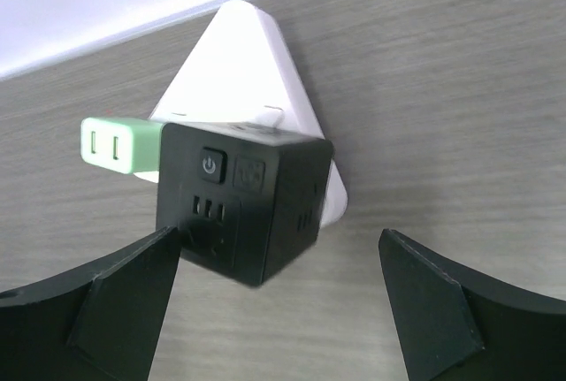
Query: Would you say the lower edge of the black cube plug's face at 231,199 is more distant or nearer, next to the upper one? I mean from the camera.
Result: More distant
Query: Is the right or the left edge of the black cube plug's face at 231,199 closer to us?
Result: Right
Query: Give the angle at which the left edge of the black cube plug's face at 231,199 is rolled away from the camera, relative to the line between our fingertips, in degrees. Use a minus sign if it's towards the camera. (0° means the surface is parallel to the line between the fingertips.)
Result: 26
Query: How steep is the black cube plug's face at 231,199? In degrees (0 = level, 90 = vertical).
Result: 11°
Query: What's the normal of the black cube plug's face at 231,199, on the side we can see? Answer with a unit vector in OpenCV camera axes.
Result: [-0.45, 0.11, -0.89]
